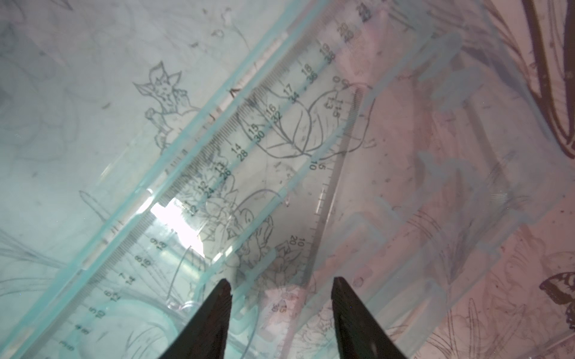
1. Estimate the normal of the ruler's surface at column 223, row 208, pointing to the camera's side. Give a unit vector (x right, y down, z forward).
x=0.15, y=0.20, z=-0.97
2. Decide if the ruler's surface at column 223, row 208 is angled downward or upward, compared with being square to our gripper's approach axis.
Upward.
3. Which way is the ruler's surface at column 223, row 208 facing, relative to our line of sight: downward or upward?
Downward.
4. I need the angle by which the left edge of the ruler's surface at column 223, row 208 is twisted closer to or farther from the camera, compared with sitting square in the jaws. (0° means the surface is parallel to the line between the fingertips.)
7° closer to the camera.
